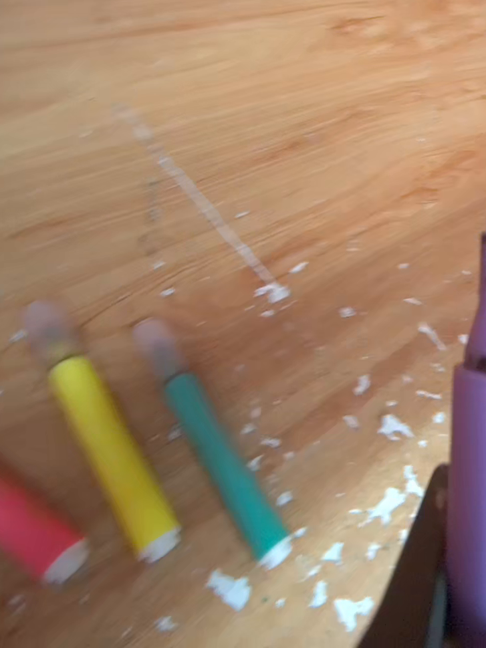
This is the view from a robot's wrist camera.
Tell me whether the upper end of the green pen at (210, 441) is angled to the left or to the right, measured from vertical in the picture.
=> To the left
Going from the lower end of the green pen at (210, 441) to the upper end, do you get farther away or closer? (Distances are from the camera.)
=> Farther away
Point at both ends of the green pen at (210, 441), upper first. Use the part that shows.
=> (144, 320) and (278, 564)
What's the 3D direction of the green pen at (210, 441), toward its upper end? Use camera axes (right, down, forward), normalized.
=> x=-0.48, y=-0.76, z=0.44
